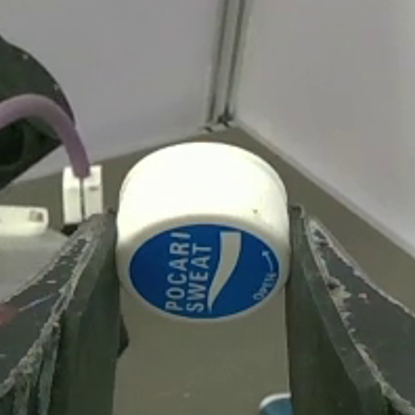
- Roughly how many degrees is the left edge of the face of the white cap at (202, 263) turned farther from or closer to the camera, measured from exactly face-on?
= 2° closer to the camera
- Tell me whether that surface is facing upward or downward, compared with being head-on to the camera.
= downward
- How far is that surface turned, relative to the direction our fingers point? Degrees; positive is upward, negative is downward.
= 15
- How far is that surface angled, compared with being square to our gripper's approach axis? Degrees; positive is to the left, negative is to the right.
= -3
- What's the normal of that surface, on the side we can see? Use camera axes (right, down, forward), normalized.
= (0.03, 0.66, -0.75)
